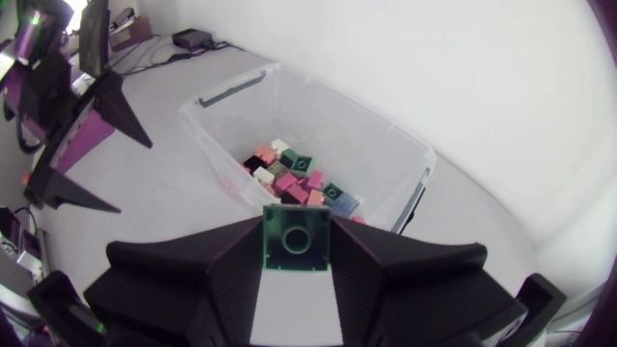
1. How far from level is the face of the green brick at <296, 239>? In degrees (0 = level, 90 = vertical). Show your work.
Normal (right, down, forward): [0.02, -0.02, -1.00]
Up: [0.11, -0.60, -0.79]
Result: 36°
